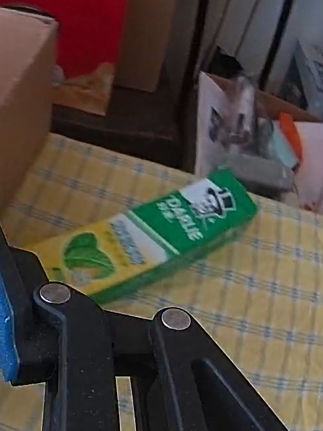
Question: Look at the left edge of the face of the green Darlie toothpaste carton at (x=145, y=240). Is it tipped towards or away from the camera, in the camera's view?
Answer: towards

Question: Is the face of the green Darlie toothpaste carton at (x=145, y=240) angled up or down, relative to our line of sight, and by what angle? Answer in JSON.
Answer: {"direction": "up", "degrees": 32}

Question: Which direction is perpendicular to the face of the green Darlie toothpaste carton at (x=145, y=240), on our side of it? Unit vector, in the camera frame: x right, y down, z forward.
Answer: (0.33, -0.55, -0.77)

